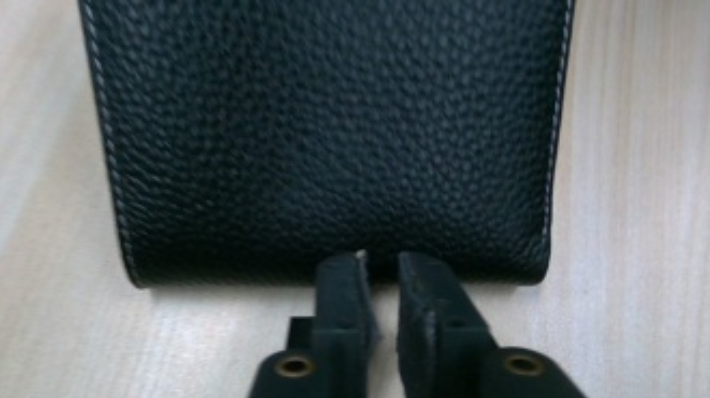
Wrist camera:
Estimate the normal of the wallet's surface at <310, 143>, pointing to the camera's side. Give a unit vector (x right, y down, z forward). x=0.12, y=0.05, z=-0.99
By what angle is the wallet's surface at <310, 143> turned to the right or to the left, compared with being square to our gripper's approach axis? Right by 5 degrees.
